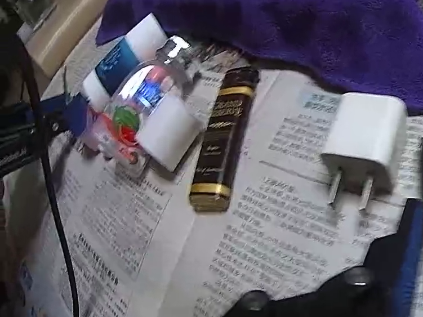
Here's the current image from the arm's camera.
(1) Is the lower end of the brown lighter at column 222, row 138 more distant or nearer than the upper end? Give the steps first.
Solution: Ends: lower column 208, row 215; upper column 244, row 63
Axis, upper to lower (right, down, forward): (-0.23, 0.87, -0.43)
Result: Nearer.
